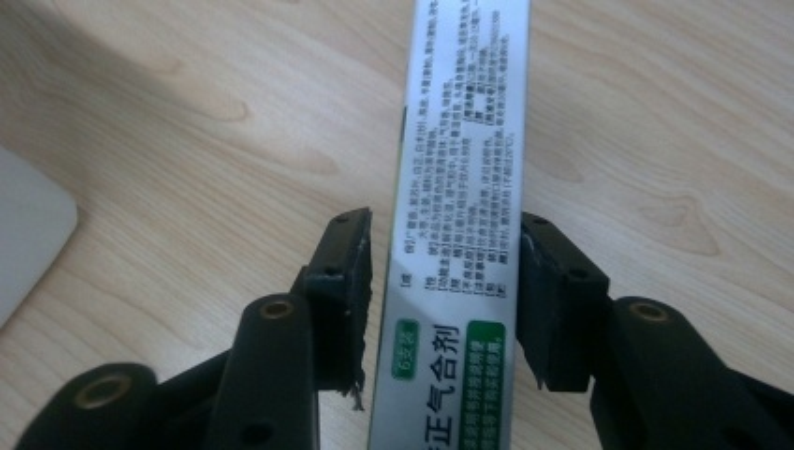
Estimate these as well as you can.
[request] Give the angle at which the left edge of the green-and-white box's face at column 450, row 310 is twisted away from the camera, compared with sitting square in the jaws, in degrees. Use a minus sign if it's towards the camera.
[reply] -1
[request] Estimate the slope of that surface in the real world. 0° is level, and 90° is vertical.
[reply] 1 deg
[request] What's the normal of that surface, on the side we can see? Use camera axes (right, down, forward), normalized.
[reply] (0.02, -0.22, -0.98)
